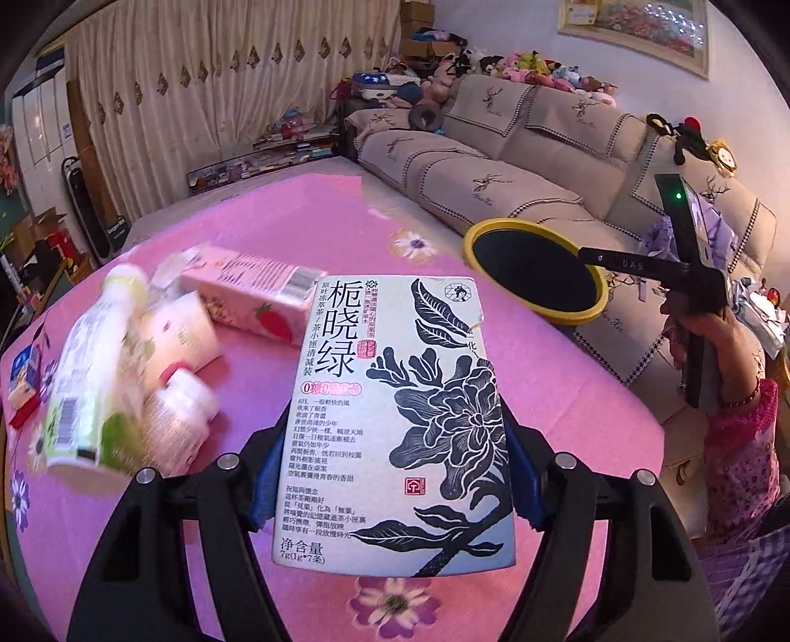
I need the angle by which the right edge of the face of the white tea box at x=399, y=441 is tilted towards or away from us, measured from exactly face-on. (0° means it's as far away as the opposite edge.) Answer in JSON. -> {"direction": "away", "degrees": 2}
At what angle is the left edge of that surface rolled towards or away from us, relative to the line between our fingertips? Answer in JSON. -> {"direction": "none", "degrees": 0}
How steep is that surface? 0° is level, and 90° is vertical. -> 2°
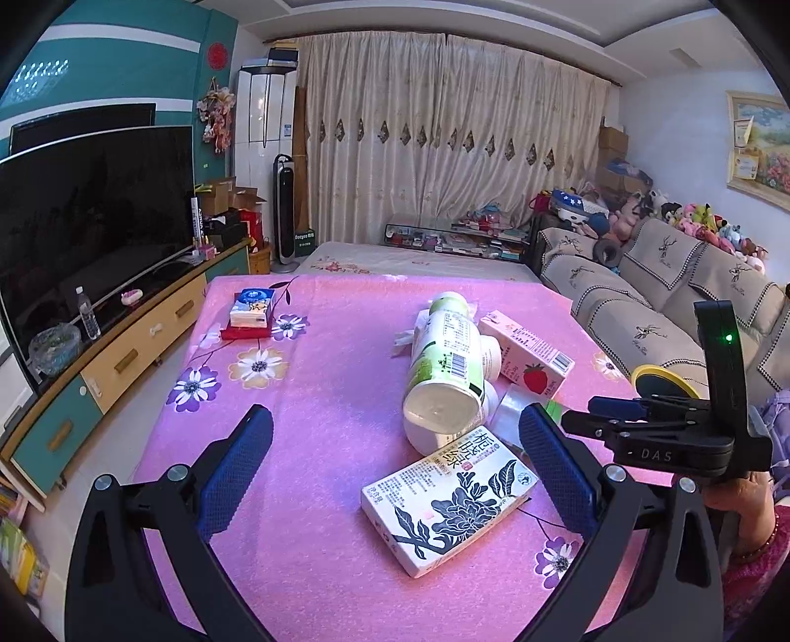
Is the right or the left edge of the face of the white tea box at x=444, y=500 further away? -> Right
